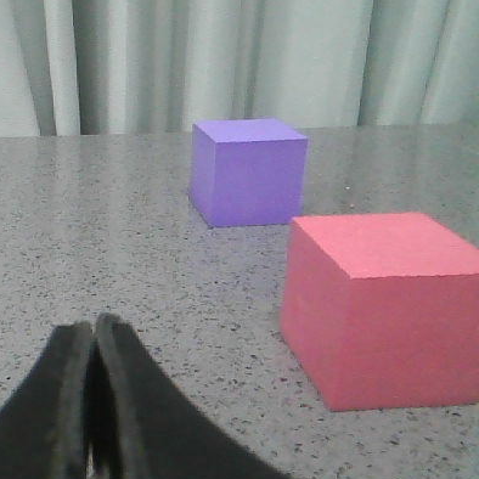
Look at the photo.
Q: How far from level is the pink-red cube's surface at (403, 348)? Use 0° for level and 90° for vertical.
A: 90 degrees
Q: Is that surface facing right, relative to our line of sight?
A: Yes
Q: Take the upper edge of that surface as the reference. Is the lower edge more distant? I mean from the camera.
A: Yes
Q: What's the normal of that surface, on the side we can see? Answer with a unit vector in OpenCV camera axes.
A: [0.26, 0.40, -0.88]
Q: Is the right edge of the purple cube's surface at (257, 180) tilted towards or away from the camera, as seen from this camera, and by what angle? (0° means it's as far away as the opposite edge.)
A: 20 degrees away
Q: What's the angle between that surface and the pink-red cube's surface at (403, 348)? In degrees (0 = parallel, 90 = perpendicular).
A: 2 degrees
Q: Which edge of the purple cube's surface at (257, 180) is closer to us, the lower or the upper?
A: Upper
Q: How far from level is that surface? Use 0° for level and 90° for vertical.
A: 89 degrees
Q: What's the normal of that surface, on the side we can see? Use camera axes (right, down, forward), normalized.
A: [0.30, 0.41, -0.86]
